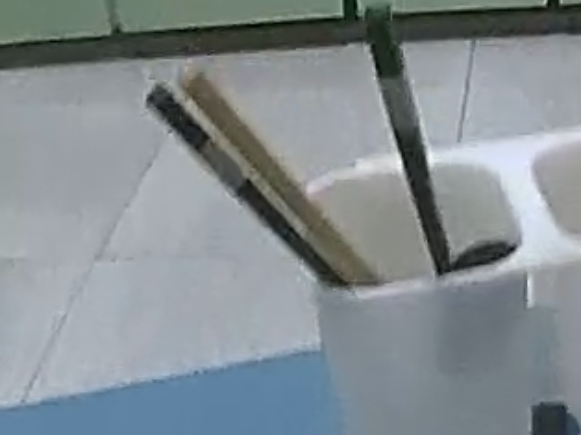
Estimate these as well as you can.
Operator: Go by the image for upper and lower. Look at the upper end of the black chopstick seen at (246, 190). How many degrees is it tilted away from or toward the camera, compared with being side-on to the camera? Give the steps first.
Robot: Ends: upper (150, 88); lower (343, 290)
Axis, lower to upper (right, down, forward): x=-0.47, y=-0.49, z=-0.74
Result: 46° toward the camera
